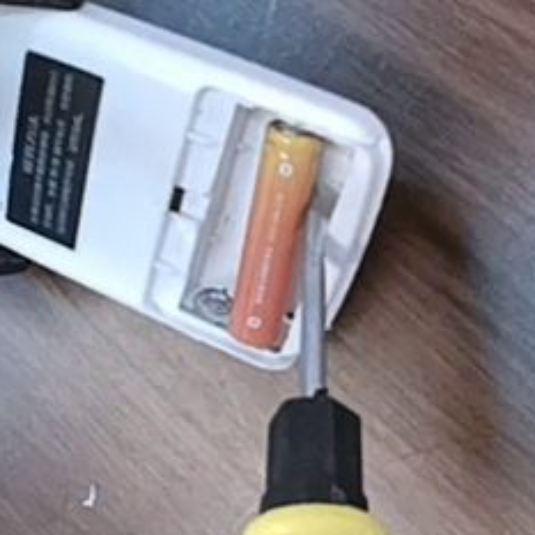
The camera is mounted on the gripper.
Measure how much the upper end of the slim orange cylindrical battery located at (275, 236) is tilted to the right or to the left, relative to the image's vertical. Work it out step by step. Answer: Ends: upper (297, 126); lower (252, 346)
Result: 12° right
